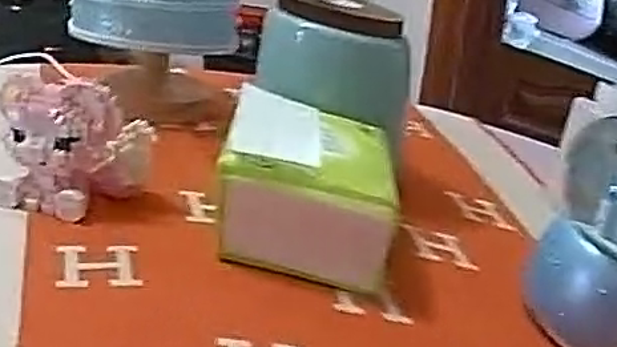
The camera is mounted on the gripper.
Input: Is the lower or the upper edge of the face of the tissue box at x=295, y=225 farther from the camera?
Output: The lower edge
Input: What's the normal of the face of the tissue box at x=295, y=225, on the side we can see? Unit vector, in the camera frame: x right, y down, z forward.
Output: (-0.04, 0.33, -0.94)
